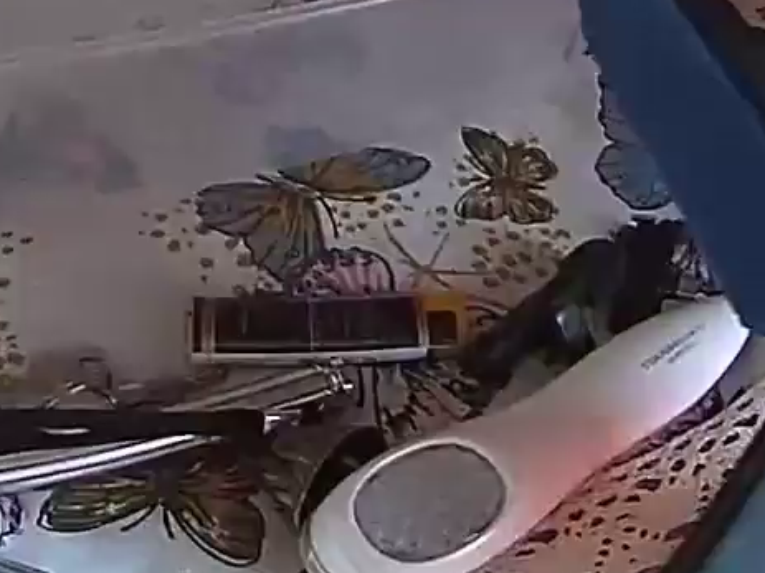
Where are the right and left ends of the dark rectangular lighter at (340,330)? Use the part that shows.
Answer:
(491,322) and (188,328)
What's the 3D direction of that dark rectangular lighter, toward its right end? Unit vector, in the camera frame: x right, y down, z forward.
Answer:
[0.99, 0.00, 0.17]
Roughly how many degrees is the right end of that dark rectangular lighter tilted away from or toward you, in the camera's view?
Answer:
away by 8°
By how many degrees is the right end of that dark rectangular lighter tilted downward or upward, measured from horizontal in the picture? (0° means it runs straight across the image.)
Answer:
up by 1°
